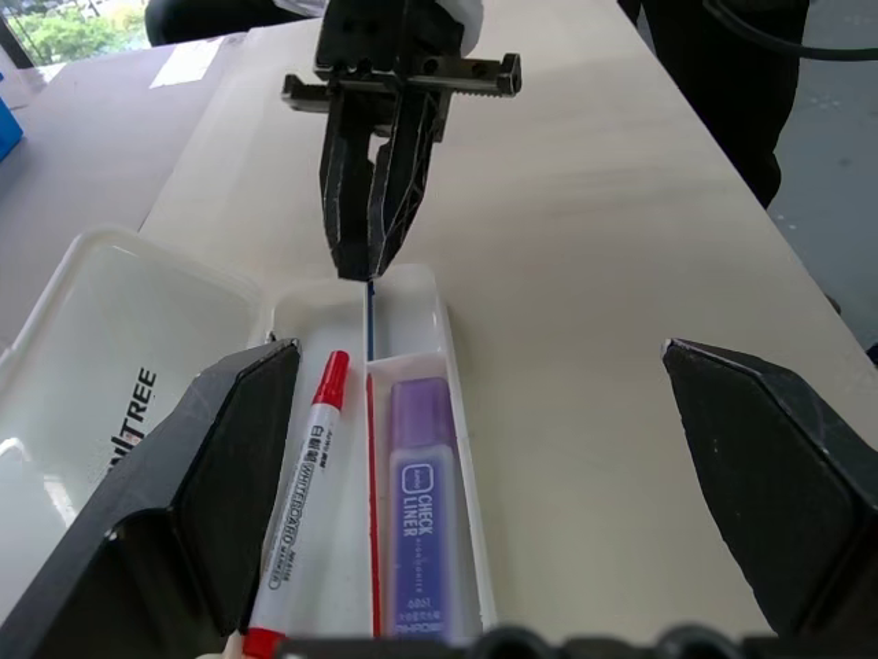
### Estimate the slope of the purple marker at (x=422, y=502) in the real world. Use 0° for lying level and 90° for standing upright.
0°

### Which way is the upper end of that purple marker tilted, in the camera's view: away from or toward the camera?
Away from the camera

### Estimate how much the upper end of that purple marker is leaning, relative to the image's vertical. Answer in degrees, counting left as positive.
1

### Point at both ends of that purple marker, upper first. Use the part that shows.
(x=420, y=378) and (x=425, y=641)

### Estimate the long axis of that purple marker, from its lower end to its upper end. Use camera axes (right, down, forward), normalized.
(-0.04, -0.74, 0.67)

